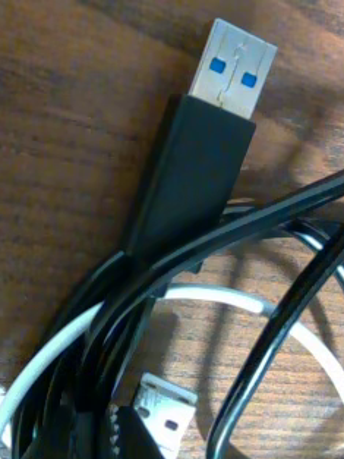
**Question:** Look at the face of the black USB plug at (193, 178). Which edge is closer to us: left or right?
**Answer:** left

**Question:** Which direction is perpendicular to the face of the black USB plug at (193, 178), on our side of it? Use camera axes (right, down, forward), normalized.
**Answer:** (0.34, 0.22, -0.91)

